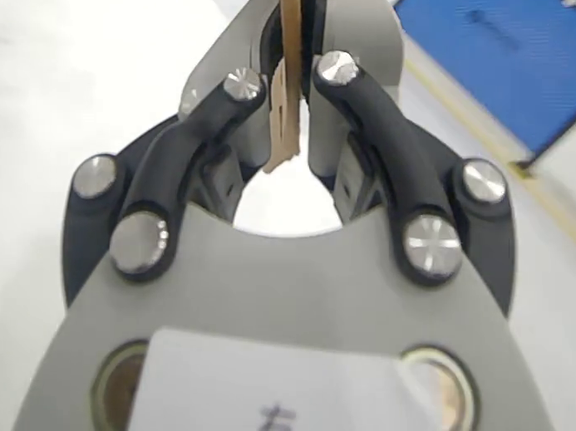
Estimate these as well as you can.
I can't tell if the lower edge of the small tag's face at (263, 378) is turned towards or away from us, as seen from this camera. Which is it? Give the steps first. Normal (right, down, forward): (0.00, -0.51, -0.86)
Result: Towards.
